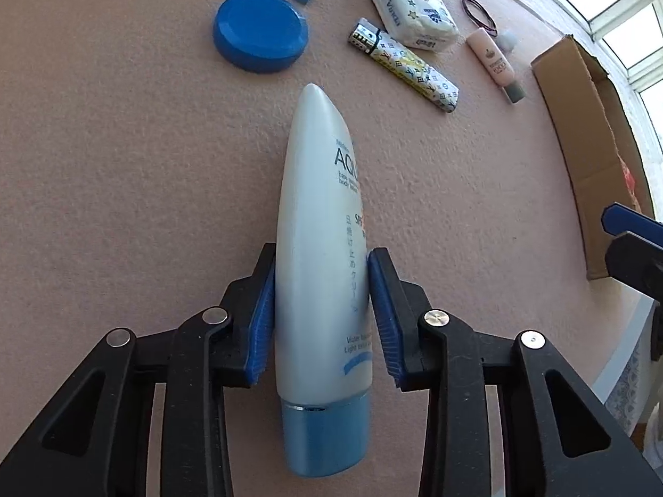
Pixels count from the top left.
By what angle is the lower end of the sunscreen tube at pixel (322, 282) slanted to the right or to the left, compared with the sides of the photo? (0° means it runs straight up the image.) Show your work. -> Ends: lower (327, 476); upper (318, 83)
Result: 1 deg right
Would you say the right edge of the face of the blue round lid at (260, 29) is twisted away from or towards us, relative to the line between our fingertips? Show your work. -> Normal (right, down, forward): (0.40, -0.10, -0.91)
Line between the fingertips: (1.00, 0.00, 0.03)
Result: away
